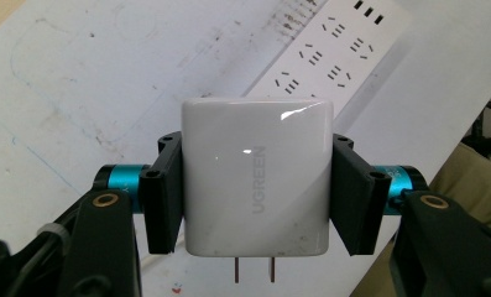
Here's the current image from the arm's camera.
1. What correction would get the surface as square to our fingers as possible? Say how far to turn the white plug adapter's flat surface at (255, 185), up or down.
Turn it down by 12°.
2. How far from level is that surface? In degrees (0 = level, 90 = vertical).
14°.
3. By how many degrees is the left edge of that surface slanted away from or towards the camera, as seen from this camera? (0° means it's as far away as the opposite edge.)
Towards by 5°.
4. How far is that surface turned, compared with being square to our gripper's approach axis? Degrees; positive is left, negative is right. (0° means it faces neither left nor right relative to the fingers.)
0
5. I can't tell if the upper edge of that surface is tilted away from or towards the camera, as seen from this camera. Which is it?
Towards.
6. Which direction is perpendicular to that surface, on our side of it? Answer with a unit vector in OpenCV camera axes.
x=0.06, y=0.09, z=-0.99
